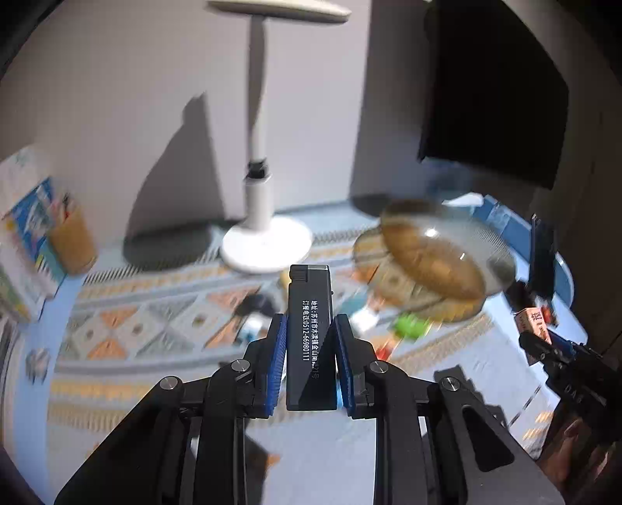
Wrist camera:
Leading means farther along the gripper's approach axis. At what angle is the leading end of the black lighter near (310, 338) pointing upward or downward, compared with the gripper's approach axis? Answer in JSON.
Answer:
{"direction": "up", "degrees": 41}
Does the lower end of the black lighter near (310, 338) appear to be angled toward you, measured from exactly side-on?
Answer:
Yes
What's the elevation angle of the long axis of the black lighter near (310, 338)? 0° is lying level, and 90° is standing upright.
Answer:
17°
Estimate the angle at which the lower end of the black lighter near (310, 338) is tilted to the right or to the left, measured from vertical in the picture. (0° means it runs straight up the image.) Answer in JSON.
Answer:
{"direction": "right", "degrees": 2}
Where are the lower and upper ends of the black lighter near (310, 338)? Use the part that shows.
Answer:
(312, 411) and (308, 264)
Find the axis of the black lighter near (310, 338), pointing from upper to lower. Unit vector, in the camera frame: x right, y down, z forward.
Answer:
[0.03, 0.82, -0.57]
